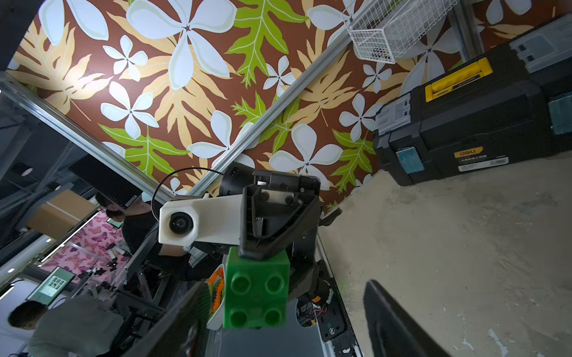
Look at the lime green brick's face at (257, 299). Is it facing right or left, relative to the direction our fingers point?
Right
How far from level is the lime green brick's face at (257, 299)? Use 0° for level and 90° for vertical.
71 deg
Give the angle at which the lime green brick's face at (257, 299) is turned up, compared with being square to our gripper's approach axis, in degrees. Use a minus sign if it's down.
28
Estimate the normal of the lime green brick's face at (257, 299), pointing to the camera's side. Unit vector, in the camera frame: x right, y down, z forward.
x=0.15, y=-0.02, z=-0.99
